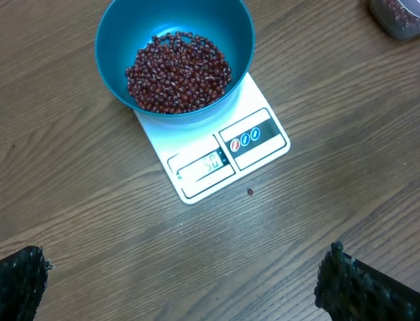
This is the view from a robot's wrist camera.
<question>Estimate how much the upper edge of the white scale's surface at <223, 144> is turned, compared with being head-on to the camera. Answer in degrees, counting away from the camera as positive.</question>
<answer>9</answer>
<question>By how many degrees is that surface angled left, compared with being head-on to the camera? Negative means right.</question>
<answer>-6</answer>
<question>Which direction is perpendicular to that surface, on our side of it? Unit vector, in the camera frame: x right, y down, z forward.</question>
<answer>(0.05, -0.11, -0.99)</answer>
